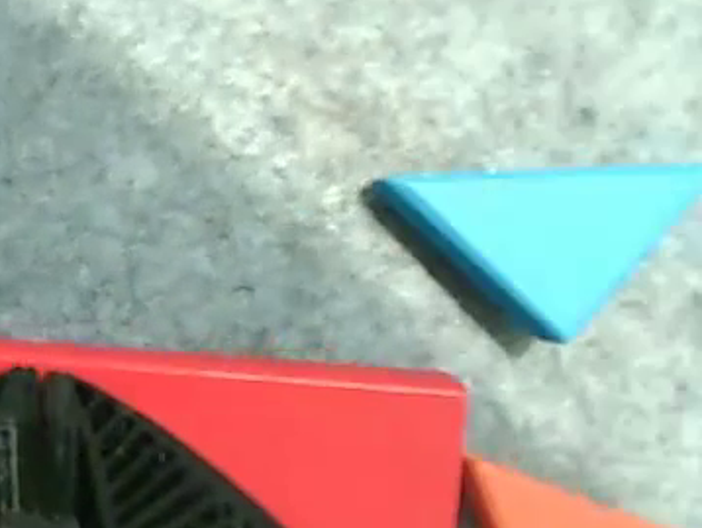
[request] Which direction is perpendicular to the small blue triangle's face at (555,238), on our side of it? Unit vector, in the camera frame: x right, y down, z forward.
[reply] (0.30, 0.01, -0.95)
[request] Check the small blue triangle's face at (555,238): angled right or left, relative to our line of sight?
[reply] right
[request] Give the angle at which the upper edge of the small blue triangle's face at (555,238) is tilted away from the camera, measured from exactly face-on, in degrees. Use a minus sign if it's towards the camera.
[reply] 1
